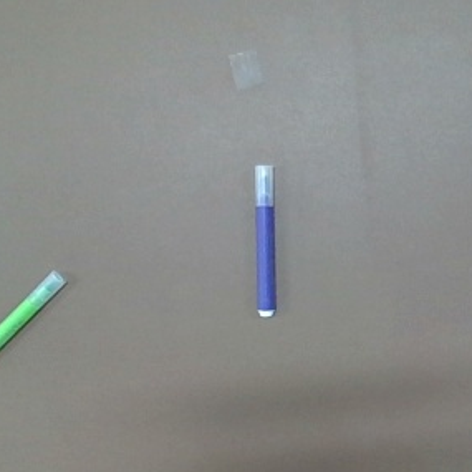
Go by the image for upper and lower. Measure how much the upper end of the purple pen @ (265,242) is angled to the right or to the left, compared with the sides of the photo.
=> left by 1°
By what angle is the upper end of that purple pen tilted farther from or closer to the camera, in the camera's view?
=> closer by 1°
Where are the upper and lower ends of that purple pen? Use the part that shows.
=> (264,166) and (267,317)
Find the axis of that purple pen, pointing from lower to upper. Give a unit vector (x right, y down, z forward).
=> [-0.02, -1.00, 0.00]
